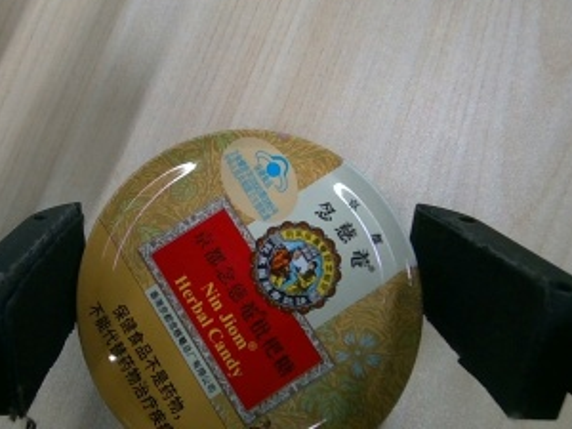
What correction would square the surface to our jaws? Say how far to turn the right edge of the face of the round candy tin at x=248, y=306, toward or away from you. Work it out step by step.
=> Normal (right, down, forward): [0.16, -0.10, -0.98]
Line between the fingertips: [0.98, 0.00, 0.18]
Result: Turn it away from me by 1°.
